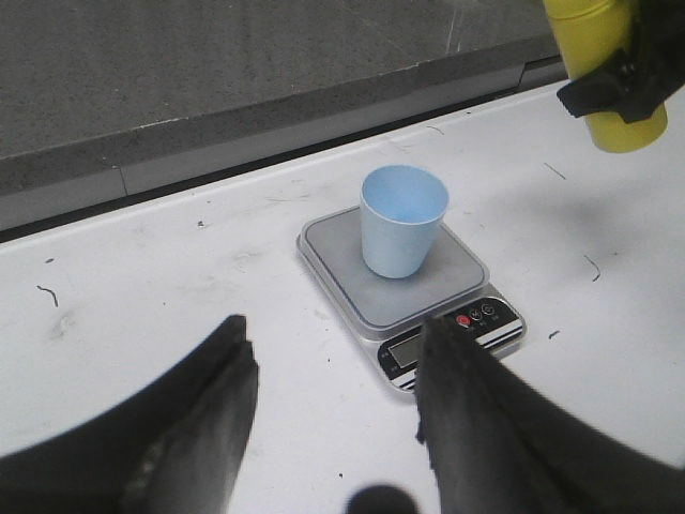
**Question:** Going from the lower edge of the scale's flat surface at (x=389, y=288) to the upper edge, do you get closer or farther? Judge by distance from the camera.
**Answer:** Farther

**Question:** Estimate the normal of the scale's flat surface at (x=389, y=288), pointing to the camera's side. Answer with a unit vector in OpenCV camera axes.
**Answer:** x=0.07, y=-0.66, z=-0.75

